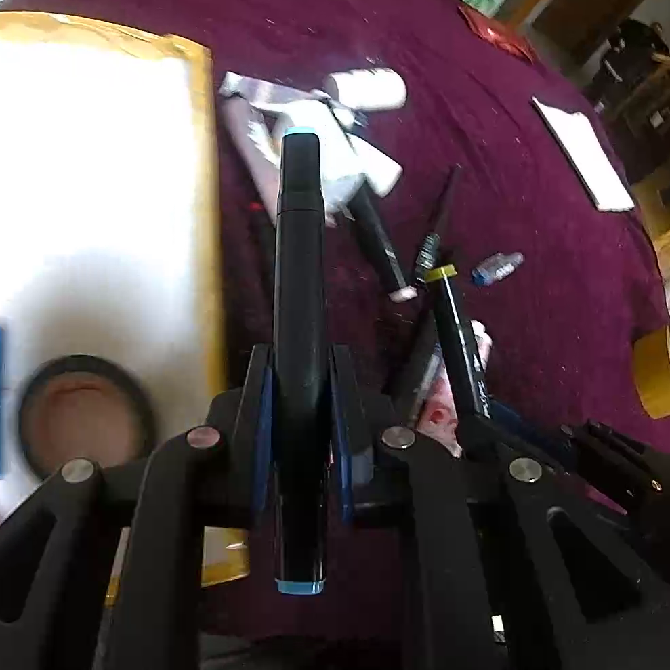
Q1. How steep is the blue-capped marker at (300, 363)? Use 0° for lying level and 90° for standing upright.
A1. 3 degrees

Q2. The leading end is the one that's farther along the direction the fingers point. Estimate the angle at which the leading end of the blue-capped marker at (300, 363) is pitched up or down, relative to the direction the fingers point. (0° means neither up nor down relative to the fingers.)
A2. 47 degrees up

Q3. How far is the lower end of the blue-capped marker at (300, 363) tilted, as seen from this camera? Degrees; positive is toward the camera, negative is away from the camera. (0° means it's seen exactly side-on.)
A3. 16

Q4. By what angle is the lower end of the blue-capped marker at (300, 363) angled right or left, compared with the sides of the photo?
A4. 1 degree right

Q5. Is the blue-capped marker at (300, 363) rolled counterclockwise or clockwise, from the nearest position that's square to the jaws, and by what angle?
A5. 1 degree counterclockwise

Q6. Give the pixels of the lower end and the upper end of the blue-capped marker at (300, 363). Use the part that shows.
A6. (304, 595) and (297, 127)

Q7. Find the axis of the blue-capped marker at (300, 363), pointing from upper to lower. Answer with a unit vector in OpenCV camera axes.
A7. x=0.04, y=0.96, z=-0.26

